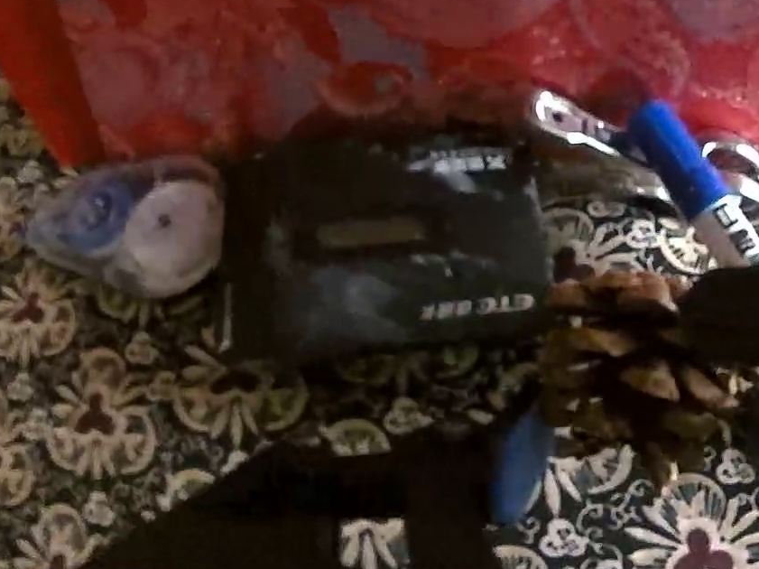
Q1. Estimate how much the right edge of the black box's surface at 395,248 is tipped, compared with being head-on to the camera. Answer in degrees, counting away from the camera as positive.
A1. -6

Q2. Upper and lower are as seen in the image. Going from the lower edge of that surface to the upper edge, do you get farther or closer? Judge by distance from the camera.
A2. farther

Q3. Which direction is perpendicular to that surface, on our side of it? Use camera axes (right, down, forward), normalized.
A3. x=-0.12, y=-0.44, z=-0.89

